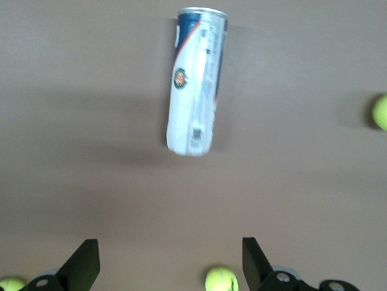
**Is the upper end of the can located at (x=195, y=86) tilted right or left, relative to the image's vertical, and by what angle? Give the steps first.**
Ends: upper (x=203, y=7); lower (x=187, y=155)
Result: Right by 6 deg

